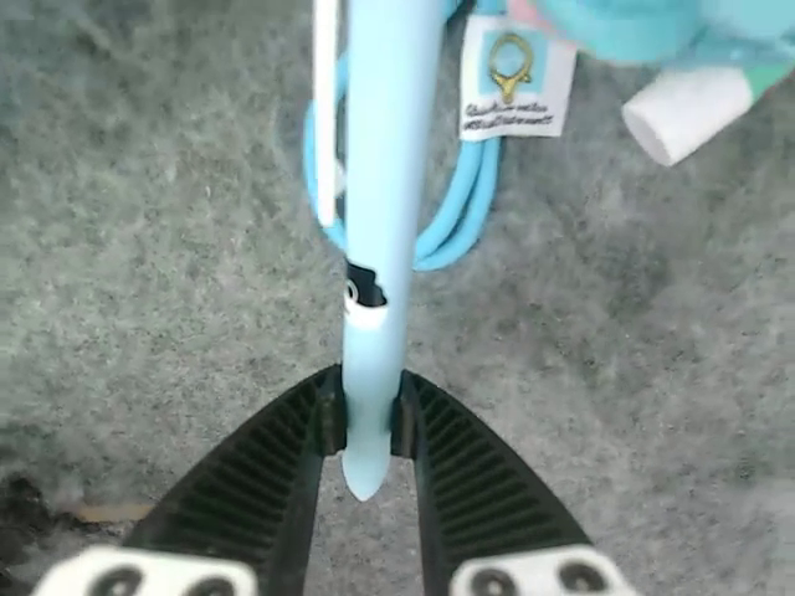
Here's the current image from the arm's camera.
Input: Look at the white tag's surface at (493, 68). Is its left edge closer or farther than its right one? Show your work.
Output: Normal (right, down, forward): x=0.13, y=0.34, z=-0.93
Result: closer
